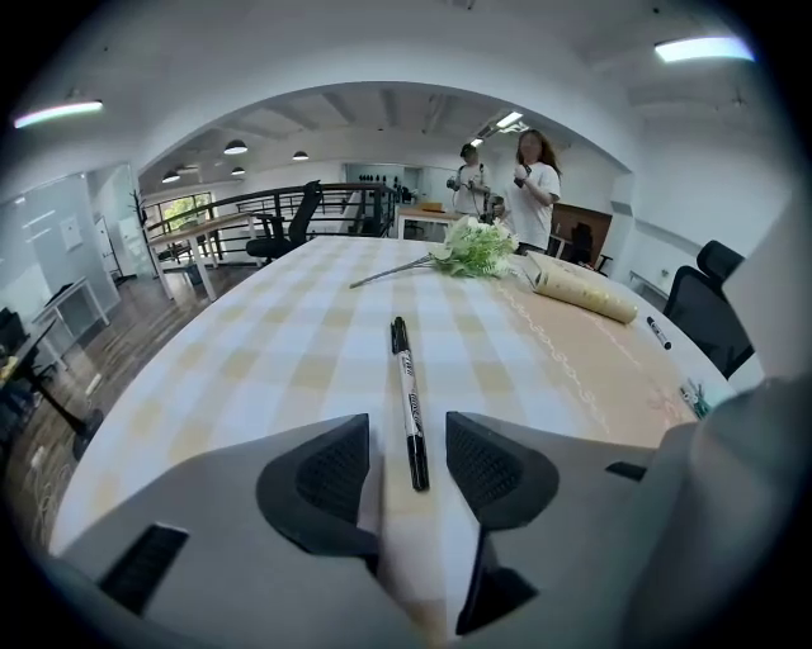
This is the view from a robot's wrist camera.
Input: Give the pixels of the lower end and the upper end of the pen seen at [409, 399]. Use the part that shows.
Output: [424, 490] and [397, 317]
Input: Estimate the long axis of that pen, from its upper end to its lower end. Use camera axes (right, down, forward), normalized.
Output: x=0.12, y=0.62, z=-0.78
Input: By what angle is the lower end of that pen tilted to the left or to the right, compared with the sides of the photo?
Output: To the right by 9°.
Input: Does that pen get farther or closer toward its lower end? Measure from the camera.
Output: Closer.
